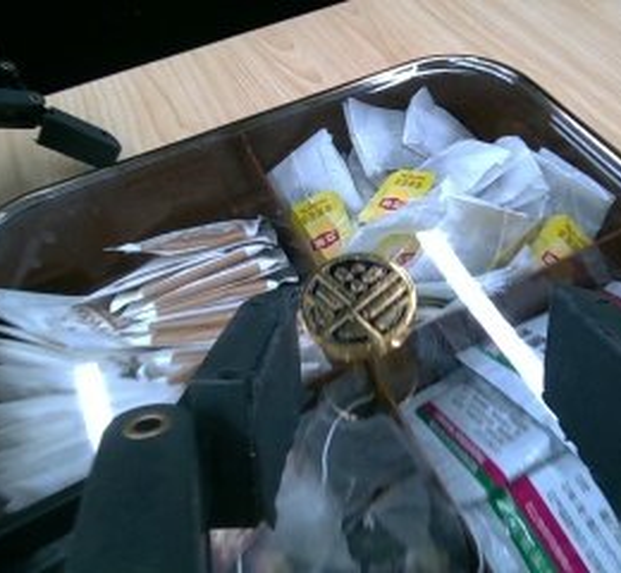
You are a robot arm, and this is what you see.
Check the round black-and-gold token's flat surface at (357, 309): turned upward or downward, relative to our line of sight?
up
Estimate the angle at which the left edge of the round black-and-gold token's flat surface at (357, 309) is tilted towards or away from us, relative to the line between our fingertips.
away by 6°
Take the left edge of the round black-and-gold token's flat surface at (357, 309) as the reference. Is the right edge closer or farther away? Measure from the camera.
closer
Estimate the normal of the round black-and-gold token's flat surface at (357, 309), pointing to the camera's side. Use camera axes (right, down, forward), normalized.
(-0.20, -0.56, -0.80)
